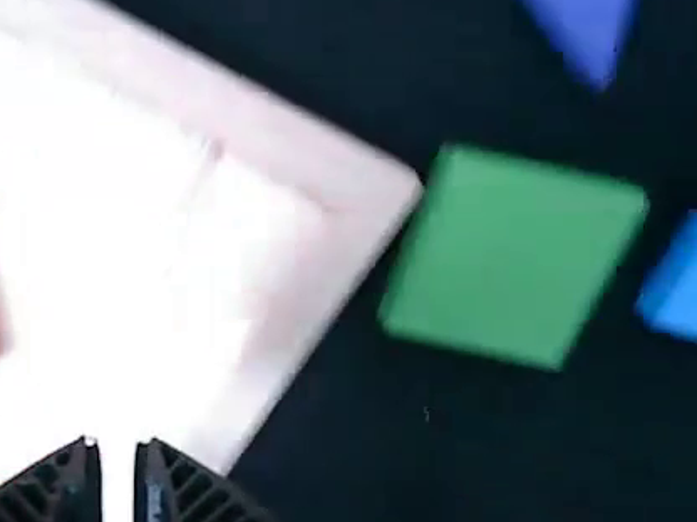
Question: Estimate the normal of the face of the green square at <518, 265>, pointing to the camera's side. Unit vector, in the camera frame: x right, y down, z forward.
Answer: [0.16, 0.36, -0.92]

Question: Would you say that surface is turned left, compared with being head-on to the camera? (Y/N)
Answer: N

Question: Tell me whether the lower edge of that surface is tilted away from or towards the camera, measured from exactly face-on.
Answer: Away

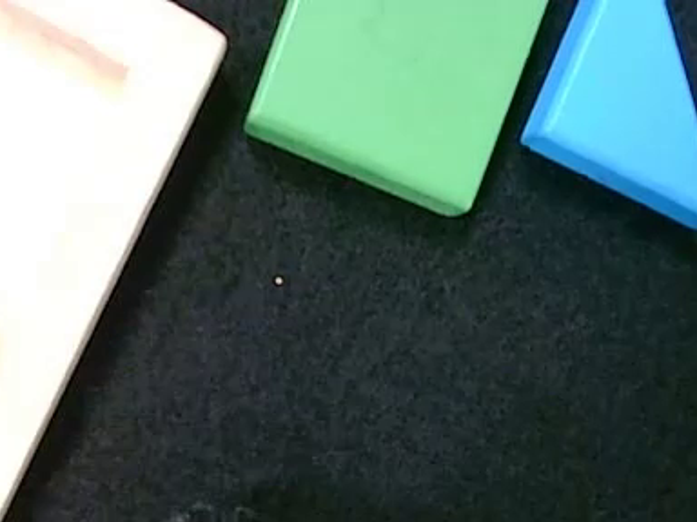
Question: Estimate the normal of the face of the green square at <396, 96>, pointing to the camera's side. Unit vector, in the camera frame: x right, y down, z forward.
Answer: [0.24, -0.05, -0.97]

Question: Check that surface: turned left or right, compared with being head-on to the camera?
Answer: Right

